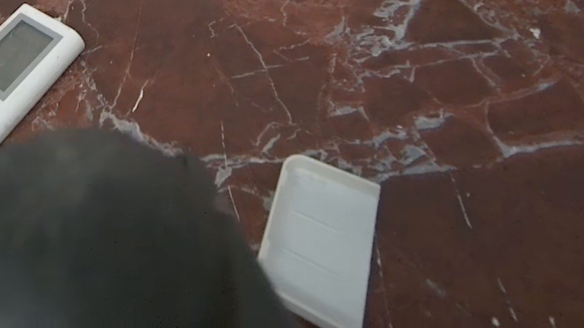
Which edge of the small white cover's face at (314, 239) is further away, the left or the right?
Right.
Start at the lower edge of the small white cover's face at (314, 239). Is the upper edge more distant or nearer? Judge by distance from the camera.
More distant.
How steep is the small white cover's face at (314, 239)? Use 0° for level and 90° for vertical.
14°.
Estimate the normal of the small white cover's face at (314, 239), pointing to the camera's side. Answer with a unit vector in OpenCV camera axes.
(0.23, -0.35, -0.91)
